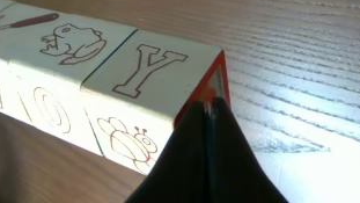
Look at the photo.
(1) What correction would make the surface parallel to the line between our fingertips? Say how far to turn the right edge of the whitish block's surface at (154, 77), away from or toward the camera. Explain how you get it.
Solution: Normal (right, down, forward): [-0.10, -0.69, -0.72]
Line between the fingertips: [1.00, 0.01, -0.05]
Result: turn it away from the camera by 4 degrees
